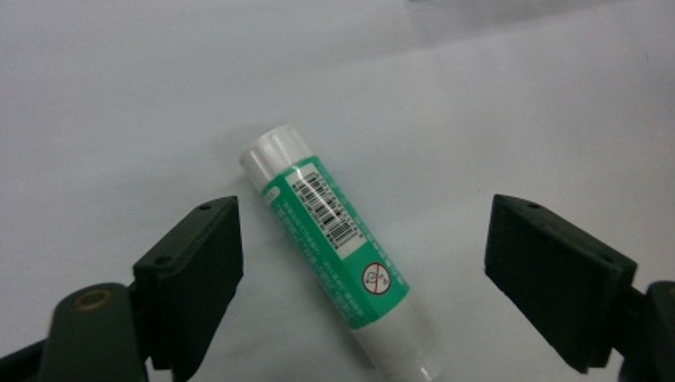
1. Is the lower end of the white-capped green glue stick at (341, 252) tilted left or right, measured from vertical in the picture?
Right
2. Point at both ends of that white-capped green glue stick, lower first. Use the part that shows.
(431, 381) and (262, 136)
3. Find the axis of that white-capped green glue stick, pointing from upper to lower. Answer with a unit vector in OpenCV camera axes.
x=0.57, y=0.82, z=-0.09
